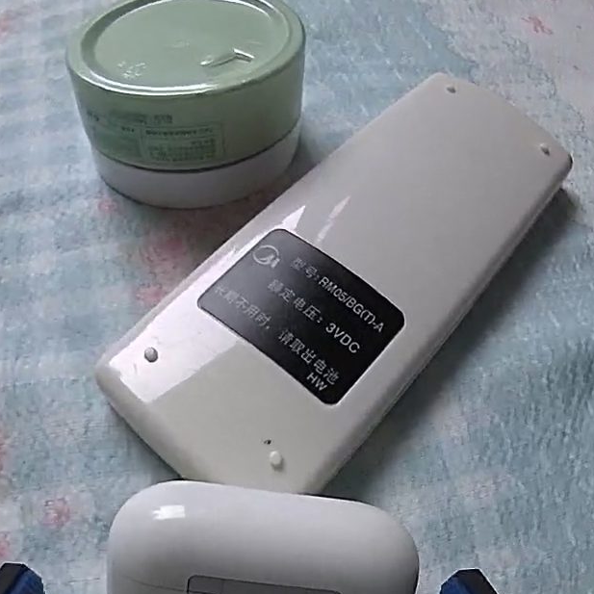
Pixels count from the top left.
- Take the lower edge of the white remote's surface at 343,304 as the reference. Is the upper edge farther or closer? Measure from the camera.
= Farther.
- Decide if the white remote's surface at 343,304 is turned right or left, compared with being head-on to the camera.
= Right.
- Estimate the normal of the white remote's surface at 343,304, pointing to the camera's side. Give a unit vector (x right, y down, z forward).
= (0.10, -0.51, -0.85)
